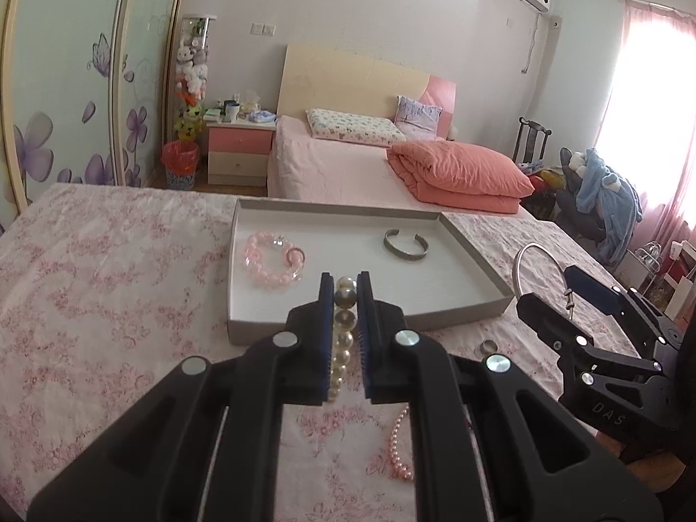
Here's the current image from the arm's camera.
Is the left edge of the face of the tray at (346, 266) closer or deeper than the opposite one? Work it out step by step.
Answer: Normal (right, down, forward): [0.22, -0.75, -0.62]
Result: Closer.
